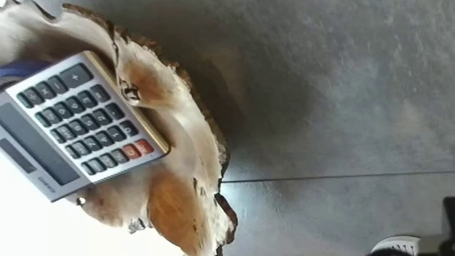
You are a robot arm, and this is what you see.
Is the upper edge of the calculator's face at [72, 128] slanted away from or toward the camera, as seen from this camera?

Toward

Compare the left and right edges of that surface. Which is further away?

Left

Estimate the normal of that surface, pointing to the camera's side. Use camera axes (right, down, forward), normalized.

(-0.37, 0.49, -0.79)

